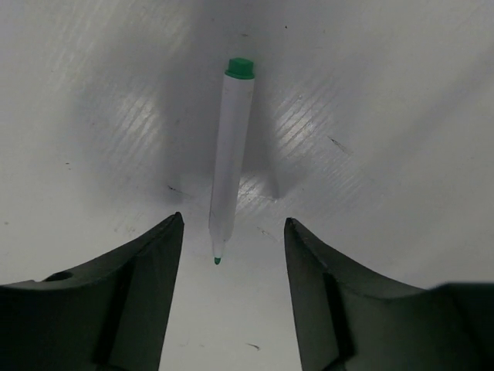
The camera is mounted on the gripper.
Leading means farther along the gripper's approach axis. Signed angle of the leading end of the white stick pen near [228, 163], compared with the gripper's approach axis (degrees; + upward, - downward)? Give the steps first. Ends: upper [242, 58]; lower [216, 263]
Axis, lower to upper (right, down, forward): (0.14, -0.86, -0.49)
Fingers: (0.01, -0.77, 0.64)
Result: 70
